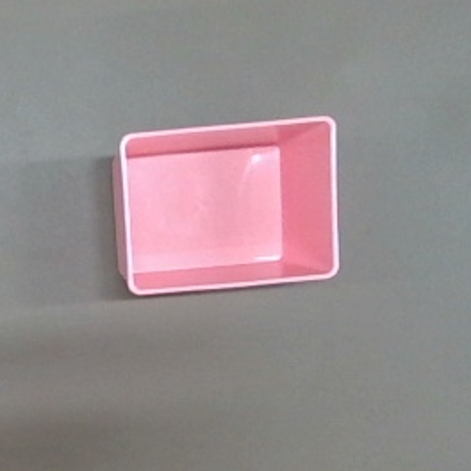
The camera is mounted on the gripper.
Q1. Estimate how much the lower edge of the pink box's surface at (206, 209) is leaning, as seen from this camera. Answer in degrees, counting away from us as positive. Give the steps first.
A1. Normal (right, down, forward): x=0.34, y=0.03, z=-0.94
Result: 0

